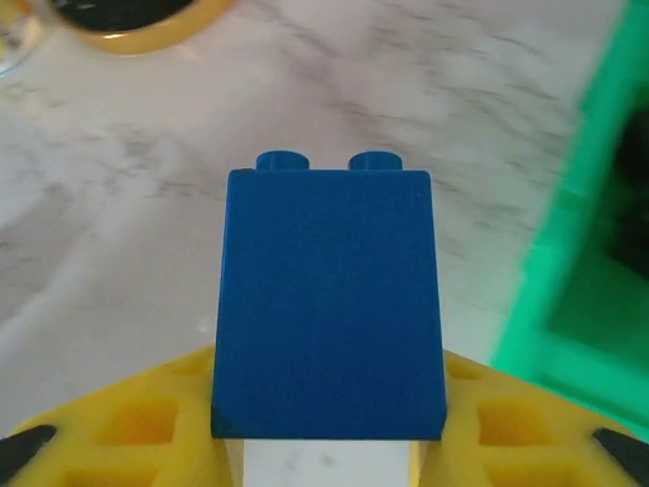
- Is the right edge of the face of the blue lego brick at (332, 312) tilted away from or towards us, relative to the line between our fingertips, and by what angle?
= Towards us by 2 degrees
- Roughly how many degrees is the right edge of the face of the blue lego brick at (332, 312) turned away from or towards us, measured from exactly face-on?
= Towards us by 1 degree
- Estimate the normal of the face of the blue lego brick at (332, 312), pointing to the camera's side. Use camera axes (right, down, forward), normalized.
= (-0.04, -0.25, -0.97)
